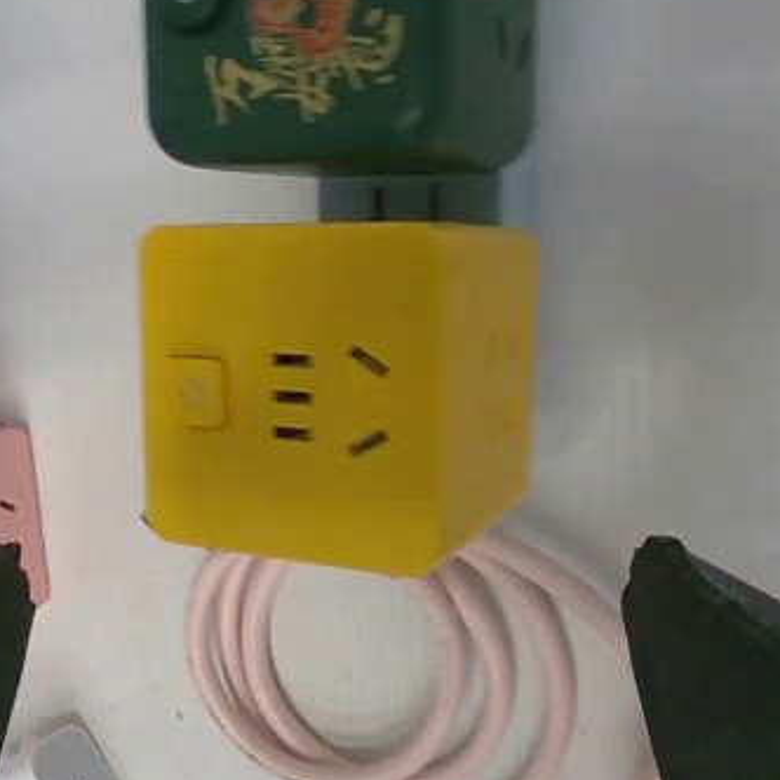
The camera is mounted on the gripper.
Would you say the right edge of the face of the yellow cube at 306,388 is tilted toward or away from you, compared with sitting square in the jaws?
Toward
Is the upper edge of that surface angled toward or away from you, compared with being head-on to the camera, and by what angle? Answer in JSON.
{"direction": "toward", "degrees": 7}
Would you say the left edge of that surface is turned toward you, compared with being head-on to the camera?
No
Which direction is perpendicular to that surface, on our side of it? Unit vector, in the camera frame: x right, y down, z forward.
x=-0.35, y=0.12, z=-0.93
